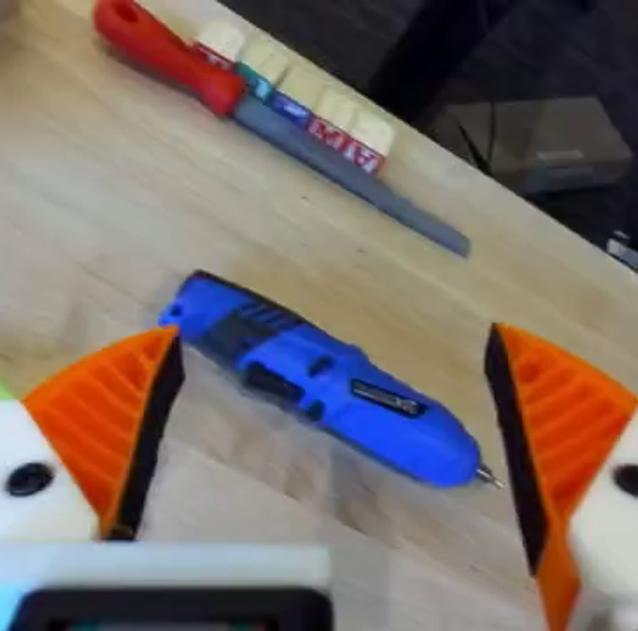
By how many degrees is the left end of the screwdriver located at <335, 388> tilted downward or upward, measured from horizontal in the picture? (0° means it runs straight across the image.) upward by 31°
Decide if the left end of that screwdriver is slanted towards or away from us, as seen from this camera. towards us
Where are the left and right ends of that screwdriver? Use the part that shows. <176, 291> and <502, 489>
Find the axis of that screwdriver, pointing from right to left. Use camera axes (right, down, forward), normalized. [-0.85, -0.52, -0.10]
